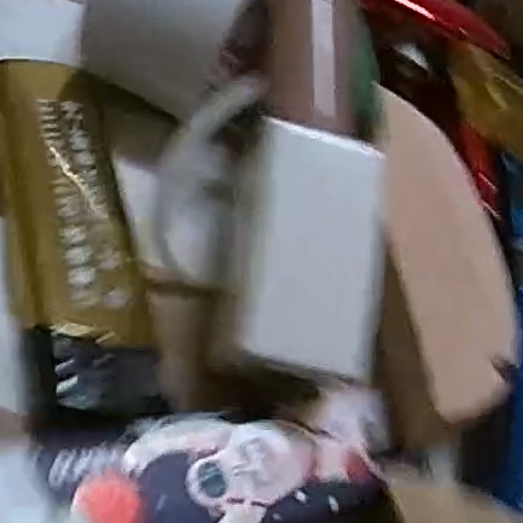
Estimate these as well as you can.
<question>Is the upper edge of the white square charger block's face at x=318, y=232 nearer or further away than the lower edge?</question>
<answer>further away</answer>
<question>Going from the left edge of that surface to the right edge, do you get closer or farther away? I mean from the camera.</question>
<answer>farther away</answer>
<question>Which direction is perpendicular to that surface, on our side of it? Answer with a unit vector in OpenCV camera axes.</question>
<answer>(0.30, -0.20, -0.93)</answer>
